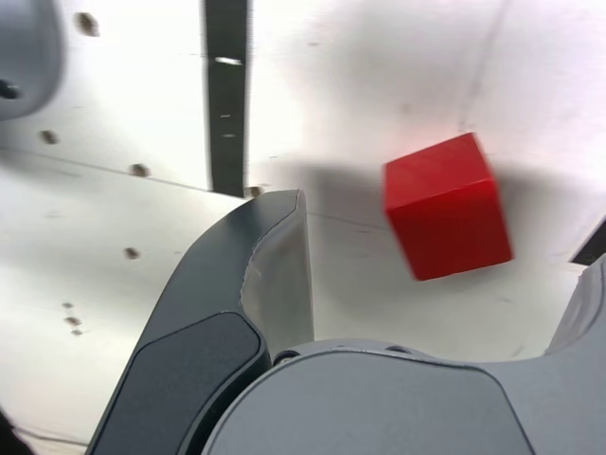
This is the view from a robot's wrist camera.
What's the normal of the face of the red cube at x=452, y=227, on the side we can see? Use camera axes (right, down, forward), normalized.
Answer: [-0.12, 0.60, -0.79]
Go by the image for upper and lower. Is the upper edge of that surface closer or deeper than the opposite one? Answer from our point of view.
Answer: closer
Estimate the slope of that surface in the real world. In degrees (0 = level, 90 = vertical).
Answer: 2°
